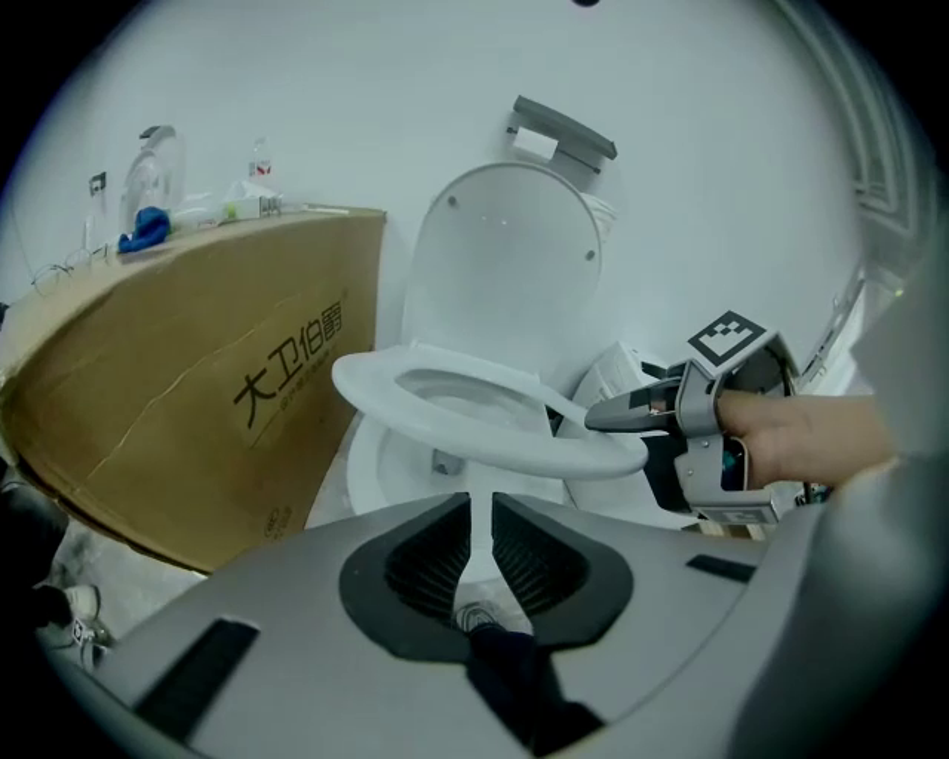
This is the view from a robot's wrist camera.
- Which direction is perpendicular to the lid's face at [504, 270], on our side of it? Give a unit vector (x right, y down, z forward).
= x=-0.02, y=0.53, z=-0.85
